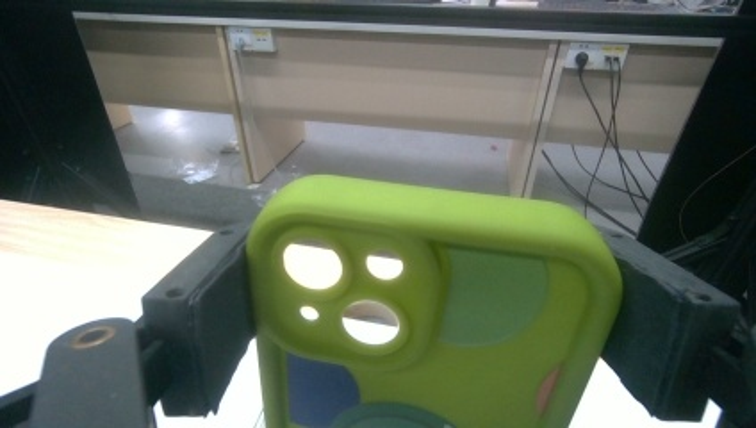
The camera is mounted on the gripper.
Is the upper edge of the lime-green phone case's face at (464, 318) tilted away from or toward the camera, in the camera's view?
Toward
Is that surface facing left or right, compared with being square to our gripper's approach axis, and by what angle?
6 degrees left
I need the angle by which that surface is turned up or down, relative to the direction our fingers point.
1 degree down
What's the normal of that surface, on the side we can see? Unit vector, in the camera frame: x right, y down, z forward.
(-0.11, 0.32, -0.94)
